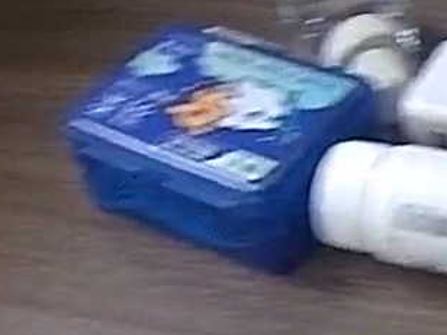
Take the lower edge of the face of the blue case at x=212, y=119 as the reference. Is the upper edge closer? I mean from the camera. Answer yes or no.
No.
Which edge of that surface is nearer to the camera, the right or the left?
The right edge.
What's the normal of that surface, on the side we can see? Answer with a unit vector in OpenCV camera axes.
x=-0.22, y=-0.75, z=-0.62
